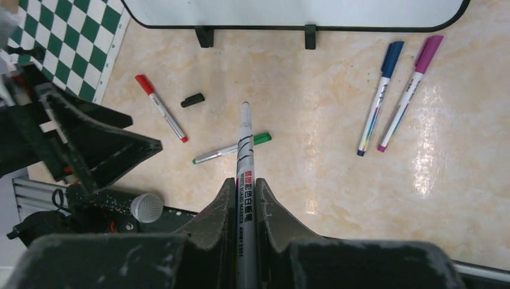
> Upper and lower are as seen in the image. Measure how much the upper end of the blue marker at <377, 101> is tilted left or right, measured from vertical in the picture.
18 degrees right
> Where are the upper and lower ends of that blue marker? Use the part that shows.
<397, 40> and <359, 155>
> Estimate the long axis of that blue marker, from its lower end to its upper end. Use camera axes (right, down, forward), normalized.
x=0.21, y=-0.94, z=-0.26
